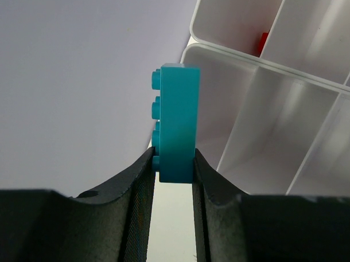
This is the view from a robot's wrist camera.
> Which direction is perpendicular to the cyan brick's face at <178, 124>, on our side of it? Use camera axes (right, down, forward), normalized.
(-0.02, 0.33, -0.94)
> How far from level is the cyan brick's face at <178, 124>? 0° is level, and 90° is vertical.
40°
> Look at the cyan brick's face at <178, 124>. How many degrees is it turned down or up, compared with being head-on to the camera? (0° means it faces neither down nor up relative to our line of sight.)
18° down
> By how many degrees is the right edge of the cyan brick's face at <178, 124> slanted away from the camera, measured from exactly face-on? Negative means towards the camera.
-1
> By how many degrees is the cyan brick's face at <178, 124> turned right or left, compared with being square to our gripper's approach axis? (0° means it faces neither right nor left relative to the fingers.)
1° right
